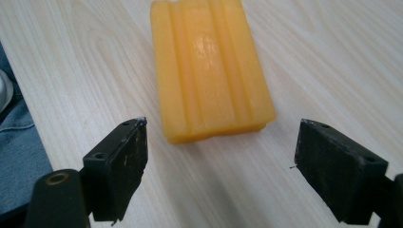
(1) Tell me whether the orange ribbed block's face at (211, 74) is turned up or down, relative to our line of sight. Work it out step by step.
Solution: Normal (right, down, forward): (0.04, -0.30, -0.95)
Result: up
